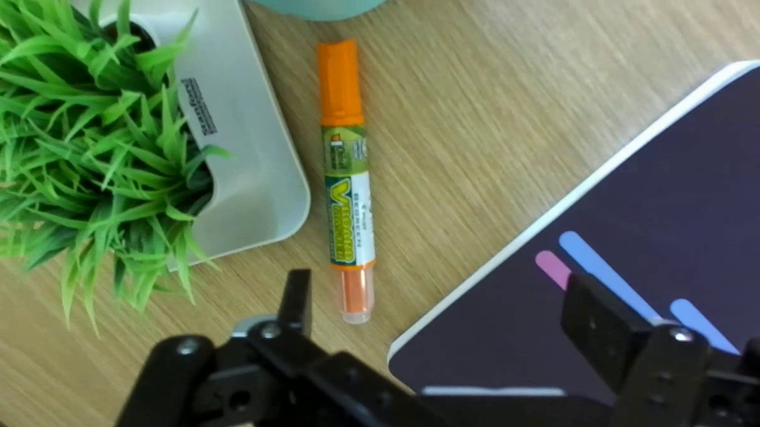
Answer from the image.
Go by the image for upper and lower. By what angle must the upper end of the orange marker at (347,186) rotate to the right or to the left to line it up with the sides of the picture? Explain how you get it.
Ends: upper (334,41); lower (360,323)
Result: turn it 5 deg right
